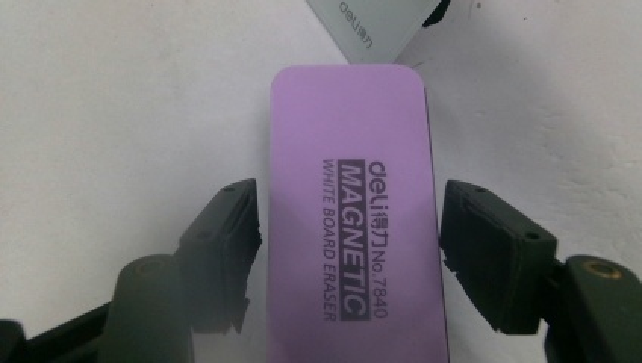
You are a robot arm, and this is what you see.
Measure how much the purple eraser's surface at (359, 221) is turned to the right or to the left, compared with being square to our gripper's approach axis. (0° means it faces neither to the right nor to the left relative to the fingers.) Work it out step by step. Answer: Normal (right, down, forward): (-0.01, -0.19, -0.98)
Fingers: (-0.01, -0.31, 0.95)
Result: 1° left.
